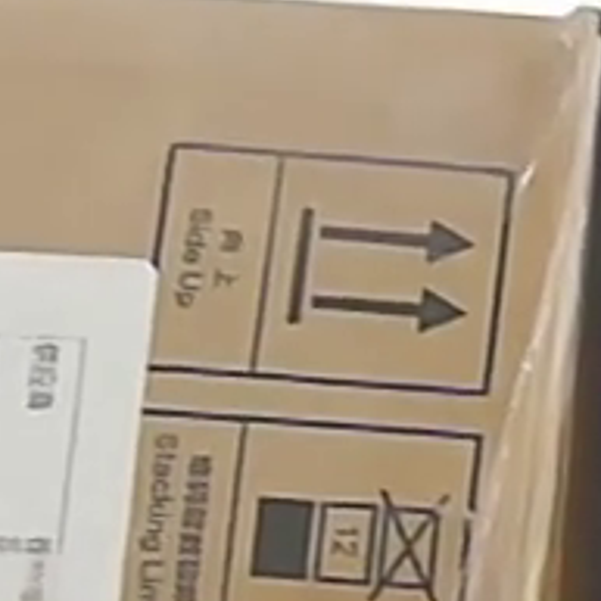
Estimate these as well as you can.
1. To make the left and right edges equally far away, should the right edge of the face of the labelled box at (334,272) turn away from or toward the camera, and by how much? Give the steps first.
Normal (right, down, forward): (-0.37, -0.28, -0.88)
Result: Turn it 22° away from the camera
